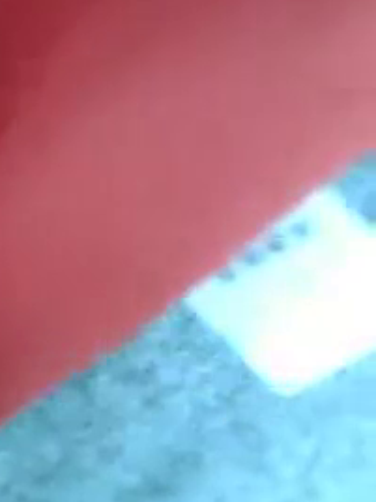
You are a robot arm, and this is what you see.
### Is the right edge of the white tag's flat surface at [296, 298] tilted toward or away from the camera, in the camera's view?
Away.

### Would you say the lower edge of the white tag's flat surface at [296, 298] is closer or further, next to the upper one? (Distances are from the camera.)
Further.

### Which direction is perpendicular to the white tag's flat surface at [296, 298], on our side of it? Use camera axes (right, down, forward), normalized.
(0.44, 0.45, -0.77)

